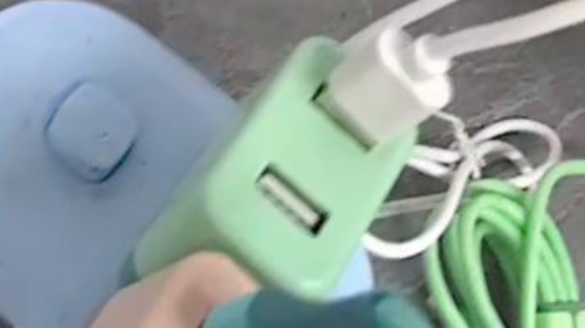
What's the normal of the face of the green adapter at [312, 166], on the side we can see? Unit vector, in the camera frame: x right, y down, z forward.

[0.39, -0.38, -0.84]

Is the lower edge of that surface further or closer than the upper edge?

Closer.

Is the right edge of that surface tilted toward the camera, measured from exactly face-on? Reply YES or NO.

NO

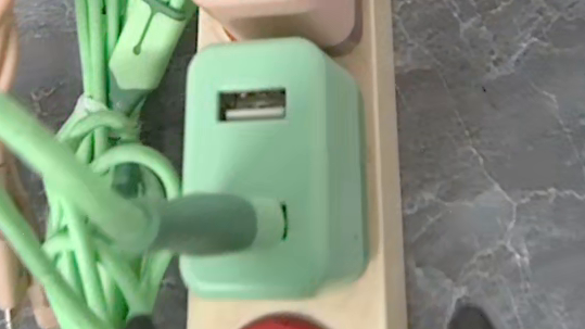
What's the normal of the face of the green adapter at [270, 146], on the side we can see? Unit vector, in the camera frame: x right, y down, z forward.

[-0.22, -0.02, -0.98]

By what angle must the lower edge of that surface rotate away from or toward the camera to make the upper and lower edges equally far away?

Turn it away from the camera by 3°.

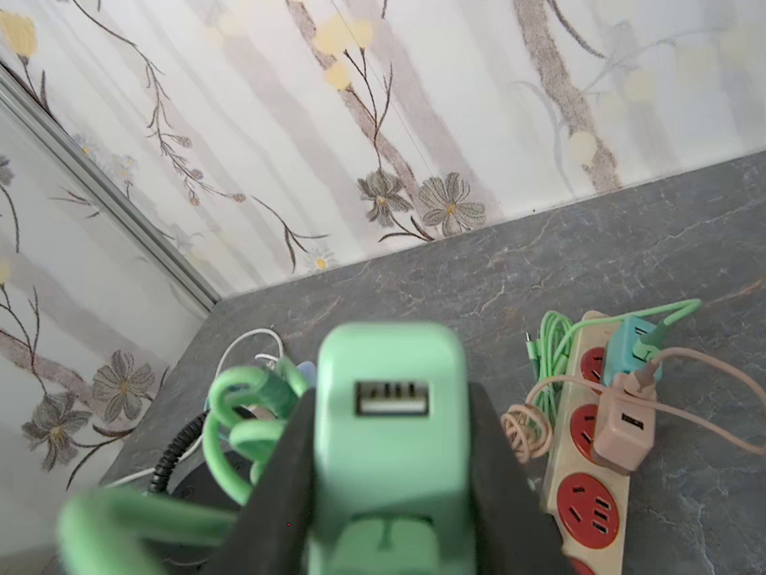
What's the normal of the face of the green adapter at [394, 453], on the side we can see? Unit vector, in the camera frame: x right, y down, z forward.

[-0.04, -0.06, -1.00]

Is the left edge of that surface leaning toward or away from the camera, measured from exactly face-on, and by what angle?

Away from the camera by 1°.

